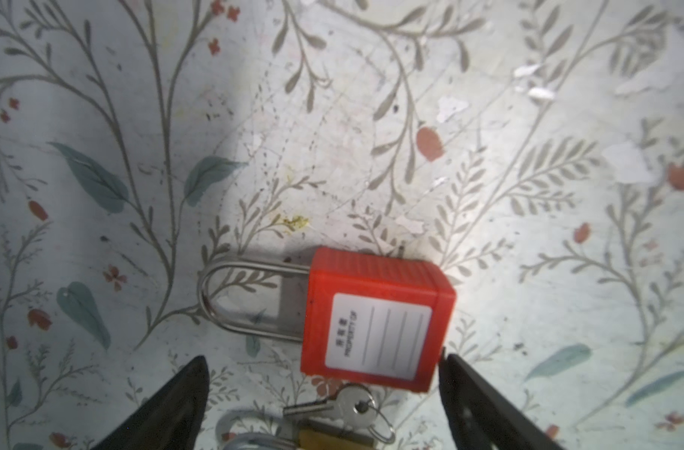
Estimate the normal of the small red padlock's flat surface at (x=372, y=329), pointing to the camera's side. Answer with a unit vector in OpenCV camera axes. x=0.00, y=0.28, z=-0.96
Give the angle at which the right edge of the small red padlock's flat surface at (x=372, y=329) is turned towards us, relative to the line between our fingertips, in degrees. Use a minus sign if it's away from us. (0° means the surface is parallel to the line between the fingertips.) 5
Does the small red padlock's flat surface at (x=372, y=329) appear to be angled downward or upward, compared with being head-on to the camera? downward
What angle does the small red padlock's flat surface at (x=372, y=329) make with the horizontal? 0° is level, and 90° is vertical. 1 degree
